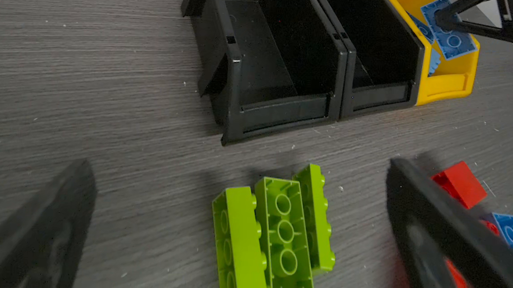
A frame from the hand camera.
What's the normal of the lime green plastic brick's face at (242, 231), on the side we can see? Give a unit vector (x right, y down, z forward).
x=0.40, y=-0.38, z=-0.83
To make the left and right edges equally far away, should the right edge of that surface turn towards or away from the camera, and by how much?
turn it 22 degrees towards the camera
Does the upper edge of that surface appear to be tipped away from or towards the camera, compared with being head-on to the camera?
away from the camera
